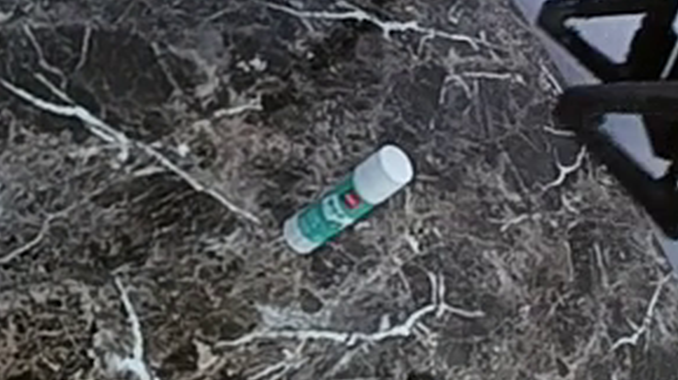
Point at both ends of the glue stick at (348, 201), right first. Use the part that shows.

(407, 156) and (289, 245)

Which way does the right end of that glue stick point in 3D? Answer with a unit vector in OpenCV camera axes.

[0.64, -0.49, -0.59]

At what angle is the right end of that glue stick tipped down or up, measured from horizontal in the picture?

Up by 37 degrees

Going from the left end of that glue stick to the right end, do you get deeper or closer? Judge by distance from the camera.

Closer

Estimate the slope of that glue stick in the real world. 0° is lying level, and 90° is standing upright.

88 degrees

